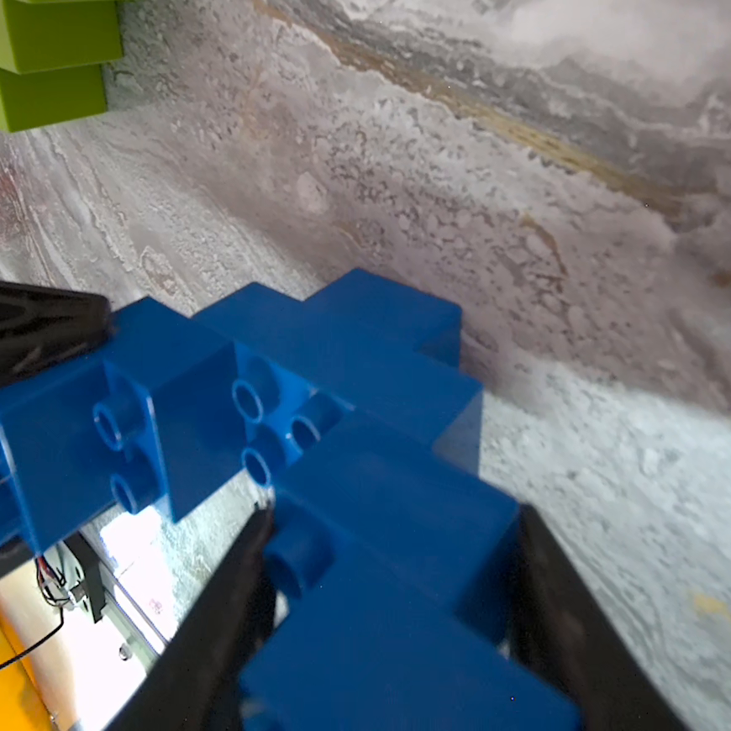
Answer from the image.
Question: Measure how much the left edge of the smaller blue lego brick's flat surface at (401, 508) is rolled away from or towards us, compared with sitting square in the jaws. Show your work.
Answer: Normal (right, down, forward): (0.01, -0.74, -0.68)
Line between the fingertips: (1.00, 0.01, -0.04)
Result: Towards by 2 degrees

